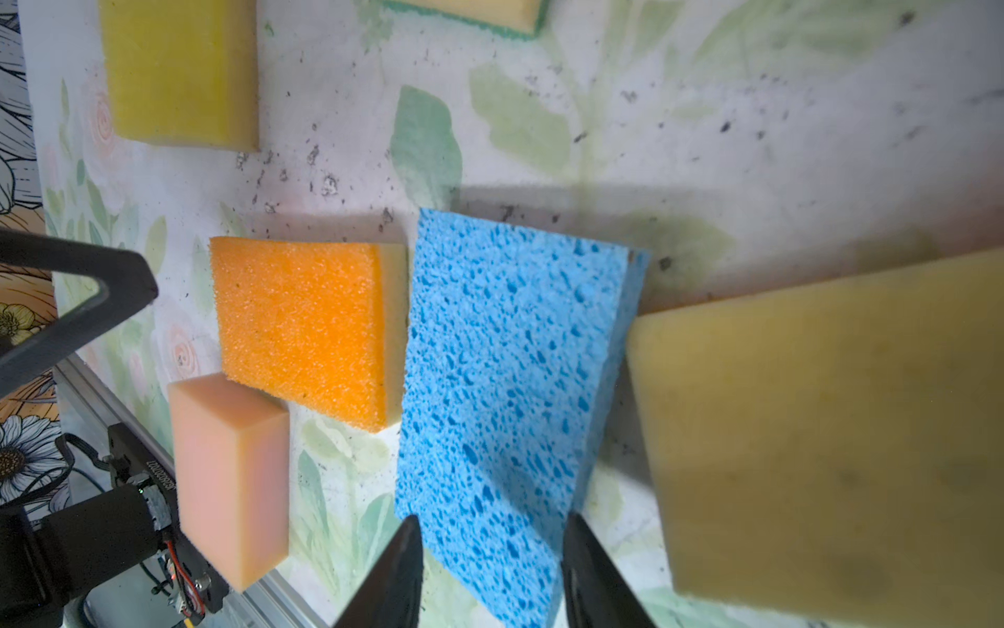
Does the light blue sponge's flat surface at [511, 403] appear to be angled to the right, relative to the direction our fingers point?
No.
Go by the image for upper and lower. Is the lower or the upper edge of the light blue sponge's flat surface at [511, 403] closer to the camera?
The upper edge.
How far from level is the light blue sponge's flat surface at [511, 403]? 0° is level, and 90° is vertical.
11 degrees.
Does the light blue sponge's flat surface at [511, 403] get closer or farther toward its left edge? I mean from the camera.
Farther.
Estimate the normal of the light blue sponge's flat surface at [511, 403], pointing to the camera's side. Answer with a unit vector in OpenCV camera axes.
[-0.61, 0.09, -0.79]
